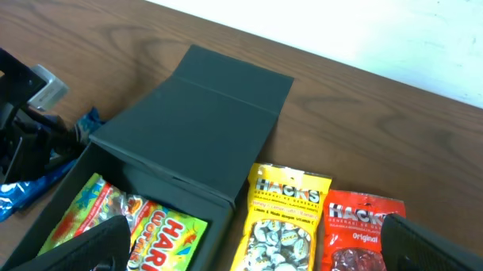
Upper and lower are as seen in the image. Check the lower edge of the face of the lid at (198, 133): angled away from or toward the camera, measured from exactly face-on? Toward.
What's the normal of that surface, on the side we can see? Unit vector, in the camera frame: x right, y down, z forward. [0.14, -0.73, -0.67]
